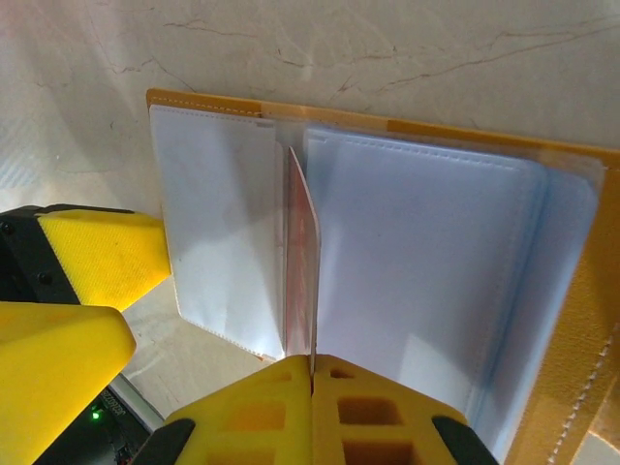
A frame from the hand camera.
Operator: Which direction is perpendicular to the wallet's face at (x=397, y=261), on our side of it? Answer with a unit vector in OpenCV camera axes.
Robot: x=-0.57, y=0.32, z=-0.75
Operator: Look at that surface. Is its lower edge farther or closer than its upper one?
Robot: Farther.
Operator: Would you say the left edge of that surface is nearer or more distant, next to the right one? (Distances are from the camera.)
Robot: More distant.
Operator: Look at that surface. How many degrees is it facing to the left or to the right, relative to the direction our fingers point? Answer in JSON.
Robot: {"direction": "left", "degrees": 35}
